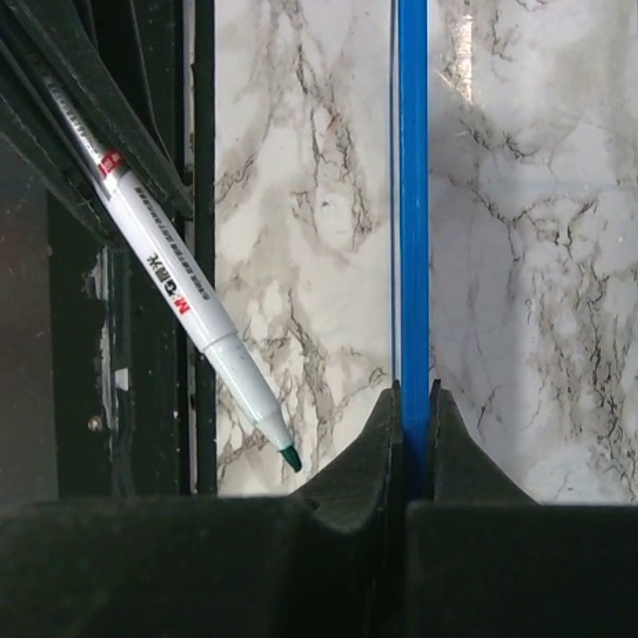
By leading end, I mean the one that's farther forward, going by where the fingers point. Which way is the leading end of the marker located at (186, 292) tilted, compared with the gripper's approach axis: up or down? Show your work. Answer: Ends: upper (44, 71); lower (300, 468)
Axis, lower to upper (right, down, forward): x=-0.52, y=-0.85, z=0.06
Fingers: x=0.14, y=-0.75, z=0.65
Result: Up.
